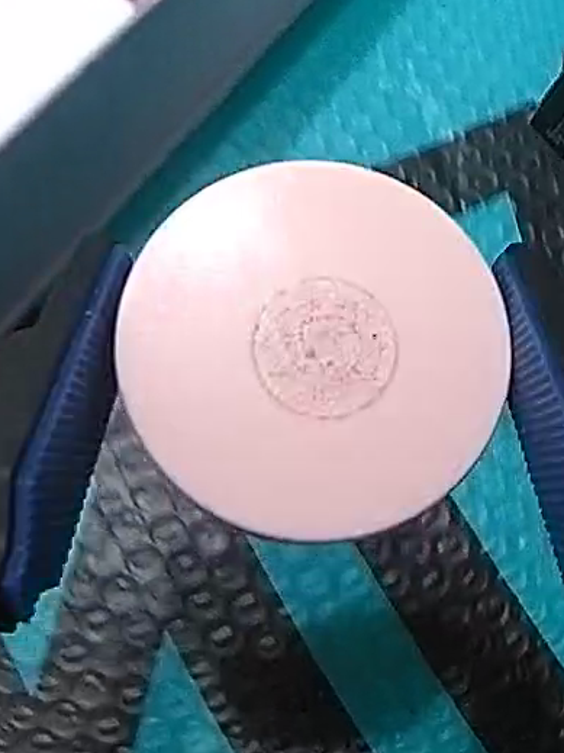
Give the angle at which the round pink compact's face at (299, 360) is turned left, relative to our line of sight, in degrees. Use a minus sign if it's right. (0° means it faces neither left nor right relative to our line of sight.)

-5

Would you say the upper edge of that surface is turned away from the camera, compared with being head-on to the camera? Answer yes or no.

yes

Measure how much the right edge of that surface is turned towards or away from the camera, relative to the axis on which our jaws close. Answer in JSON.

{"direction": "away", "degrees": 4}

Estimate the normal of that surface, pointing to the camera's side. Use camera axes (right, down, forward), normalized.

x=0.06, y=-0.16, z=-0.99

